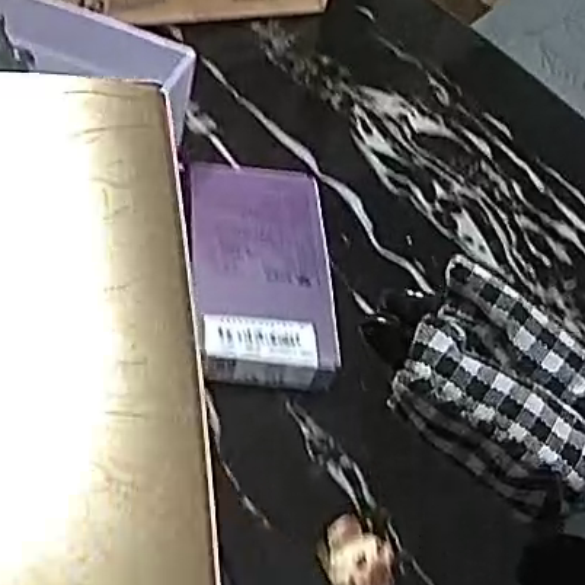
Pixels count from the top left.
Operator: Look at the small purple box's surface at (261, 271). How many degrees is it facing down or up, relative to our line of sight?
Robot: 43° up.
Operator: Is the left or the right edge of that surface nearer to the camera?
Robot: Left.
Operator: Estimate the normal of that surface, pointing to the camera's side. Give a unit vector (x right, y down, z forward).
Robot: [0.26, -0.64, -0.72]
